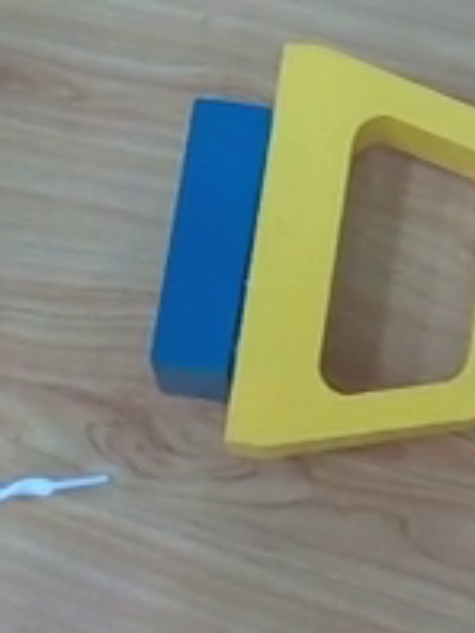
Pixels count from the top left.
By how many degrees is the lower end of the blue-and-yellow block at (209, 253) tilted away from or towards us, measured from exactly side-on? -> towards by 18°
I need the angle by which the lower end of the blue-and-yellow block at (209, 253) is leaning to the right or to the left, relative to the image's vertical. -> left by 10°
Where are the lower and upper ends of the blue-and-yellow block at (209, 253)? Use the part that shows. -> (183, 395) and (236, 101)
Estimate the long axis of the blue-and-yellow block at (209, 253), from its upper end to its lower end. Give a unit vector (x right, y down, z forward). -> [-0.17, 0.95, -0.27]
